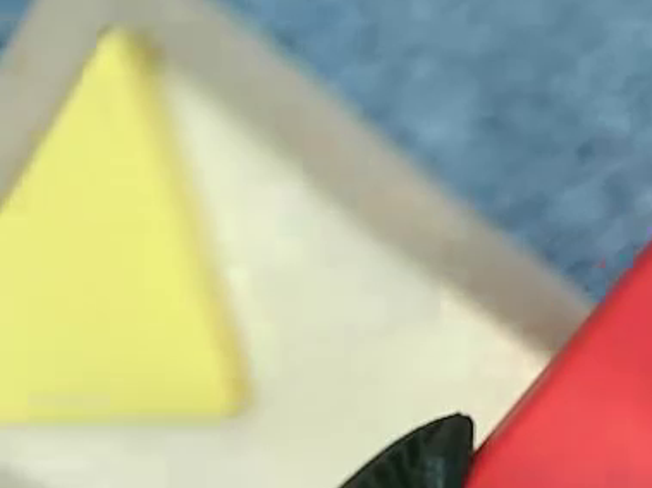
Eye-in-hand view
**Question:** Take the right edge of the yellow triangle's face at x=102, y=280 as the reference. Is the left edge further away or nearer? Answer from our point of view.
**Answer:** Further away.

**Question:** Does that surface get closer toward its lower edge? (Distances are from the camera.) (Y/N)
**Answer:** N

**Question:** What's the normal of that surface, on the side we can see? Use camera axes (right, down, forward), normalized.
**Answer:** [-0.30, 0.40, -0.87]

